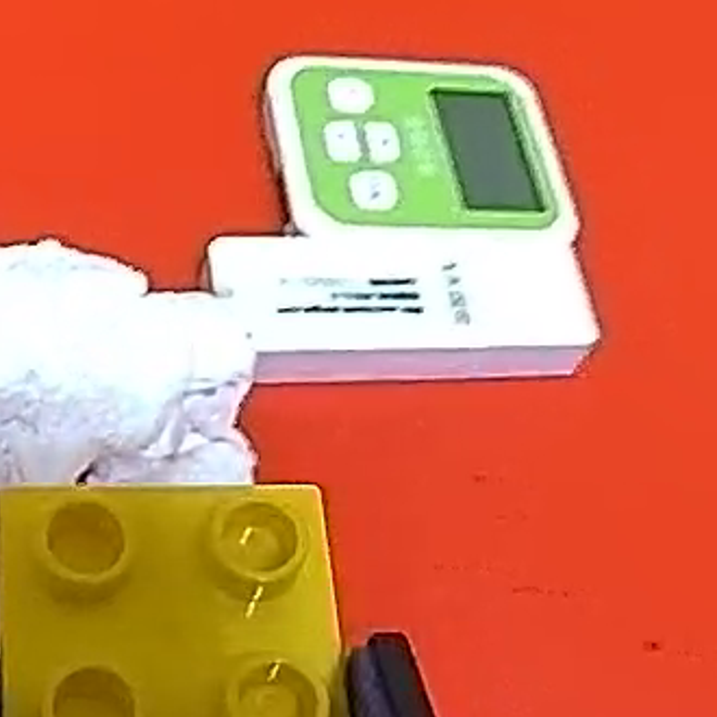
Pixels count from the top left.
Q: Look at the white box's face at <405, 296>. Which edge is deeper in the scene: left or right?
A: Right.
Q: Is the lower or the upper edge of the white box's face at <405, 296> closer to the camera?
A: Lower.
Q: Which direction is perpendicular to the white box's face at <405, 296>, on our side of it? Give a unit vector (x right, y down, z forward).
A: (0.25, -0.52, -0.82)
